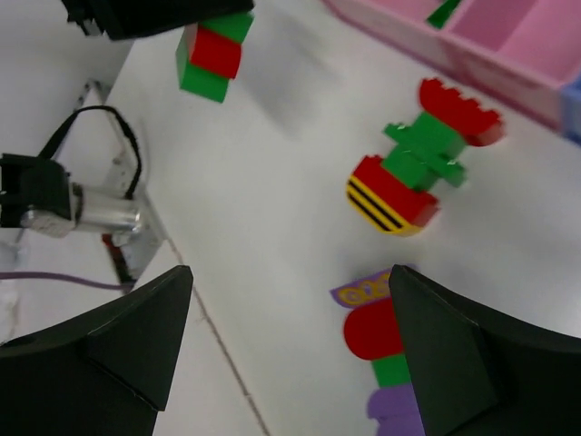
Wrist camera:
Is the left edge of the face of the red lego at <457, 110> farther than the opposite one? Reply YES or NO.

YES

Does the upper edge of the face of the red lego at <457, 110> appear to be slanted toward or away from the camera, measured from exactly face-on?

Away.

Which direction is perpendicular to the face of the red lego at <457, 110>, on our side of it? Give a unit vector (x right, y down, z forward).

x=-0.61, y=-0.14, z=-0.78

